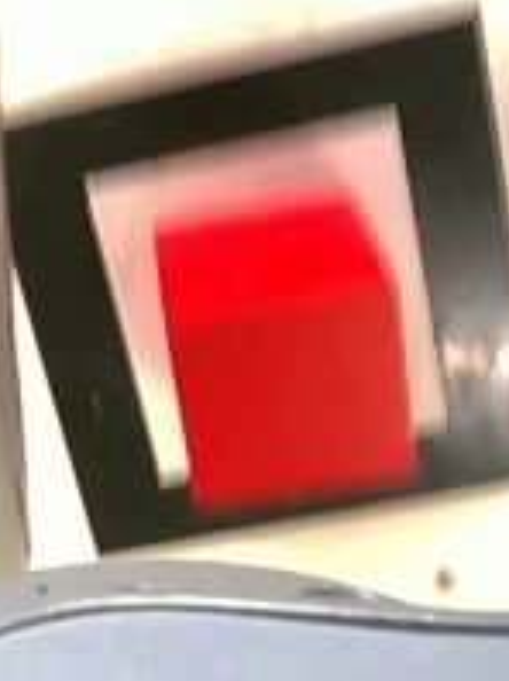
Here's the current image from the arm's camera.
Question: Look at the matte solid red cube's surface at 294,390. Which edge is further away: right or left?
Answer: Right

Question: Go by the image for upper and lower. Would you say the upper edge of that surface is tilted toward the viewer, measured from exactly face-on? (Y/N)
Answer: Y

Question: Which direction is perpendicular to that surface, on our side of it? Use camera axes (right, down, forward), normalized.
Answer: [0.16, 0.50, -0.85]

